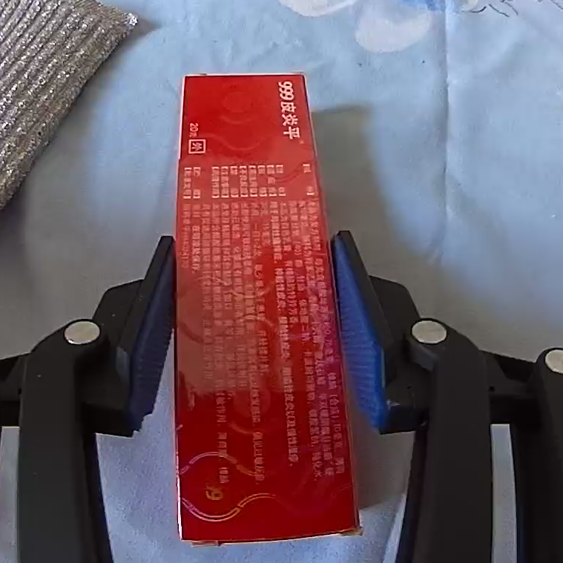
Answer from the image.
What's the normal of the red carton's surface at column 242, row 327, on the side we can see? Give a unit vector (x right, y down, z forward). (0.05, -0.30, -0.95)
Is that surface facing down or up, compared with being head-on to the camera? Up.
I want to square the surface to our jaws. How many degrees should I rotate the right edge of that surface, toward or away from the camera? Turn it away from the camera by 1°.
